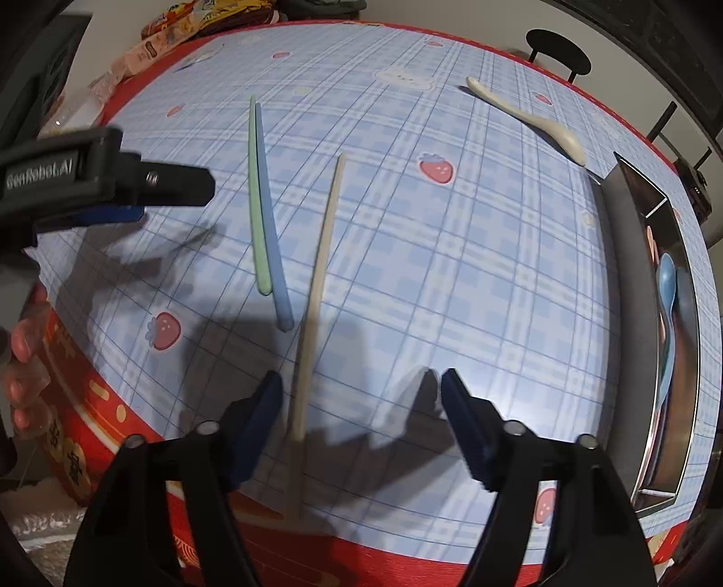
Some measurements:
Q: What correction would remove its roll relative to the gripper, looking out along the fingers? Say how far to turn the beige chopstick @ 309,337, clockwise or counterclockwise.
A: turn it 7° counterclockwise
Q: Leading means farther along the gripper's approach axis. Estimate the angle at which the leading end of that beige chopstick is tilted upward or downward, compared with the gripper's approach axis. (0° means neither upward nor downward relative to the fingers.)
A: 57° upward
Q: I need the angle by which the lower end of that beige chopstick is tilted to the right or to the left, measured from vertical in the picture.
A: 8° to the left
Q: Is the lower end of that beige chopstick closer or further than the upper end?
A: closer
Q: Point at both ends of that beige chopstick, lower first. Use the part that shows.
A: 291,521 and 342,152
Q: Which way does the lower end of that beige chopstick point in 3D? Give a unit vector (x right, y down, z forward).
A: (-0.10, 0.94, -0.34)
